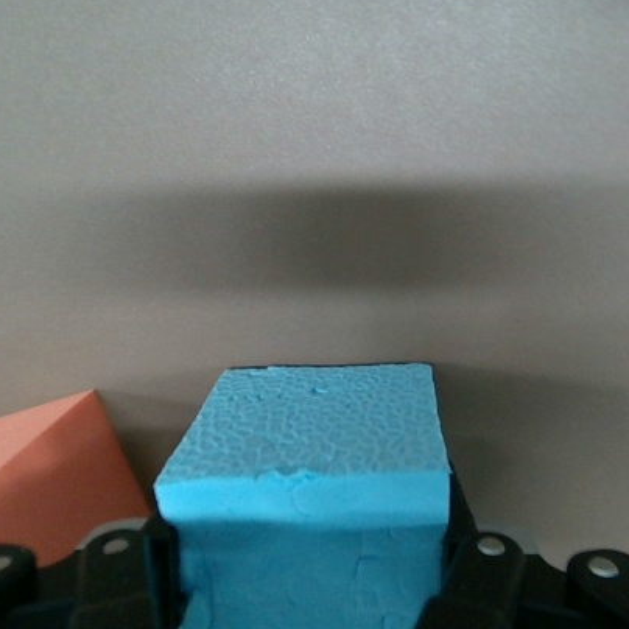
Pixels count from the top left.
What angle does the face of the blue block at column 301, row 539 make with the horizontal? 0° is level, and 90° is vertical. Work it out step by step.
Normal (right, down, forward): [-0.11, 0.21, -0.97]
Up: [-0.12, 0.30, -0.95]
Result: 5°

